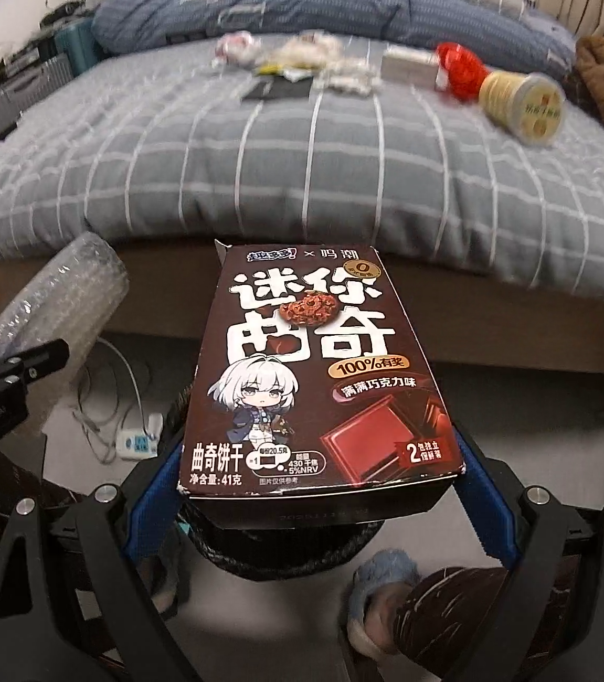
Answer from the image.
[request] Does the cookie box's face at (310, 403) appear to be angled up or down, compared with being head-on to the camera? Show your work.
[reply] Normal (right, down, forward): (-0.03, -0.72, -0.69)
Result: up
